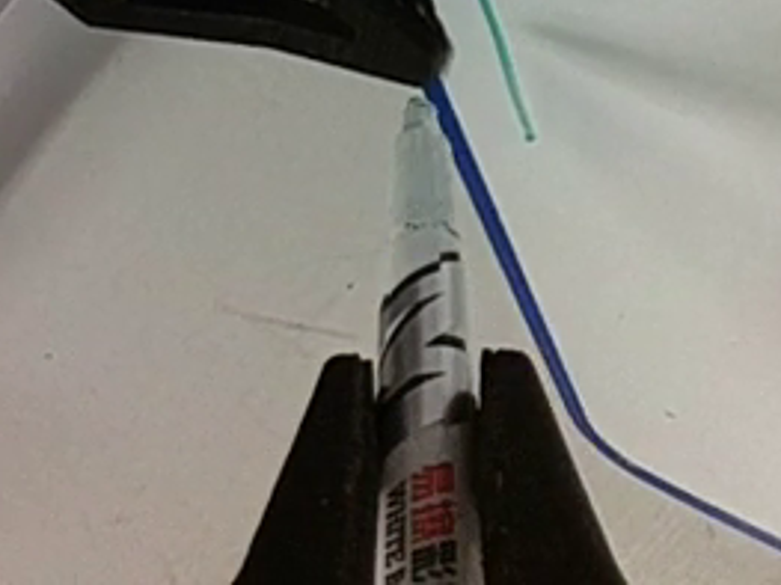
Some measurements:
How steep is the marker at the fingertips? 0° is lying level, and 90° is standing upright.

26°.

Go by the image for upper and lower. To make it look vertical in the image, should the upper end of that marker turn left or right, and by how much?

0°.

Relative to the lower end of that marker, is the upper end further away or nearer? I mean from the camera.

Further away.

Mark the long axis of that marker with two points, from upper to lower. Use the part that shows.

(423, 99) and (428, 584)

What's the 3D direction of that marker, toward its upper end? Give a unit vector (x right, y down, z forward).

x=0.03, y=-0.64, z=0.77

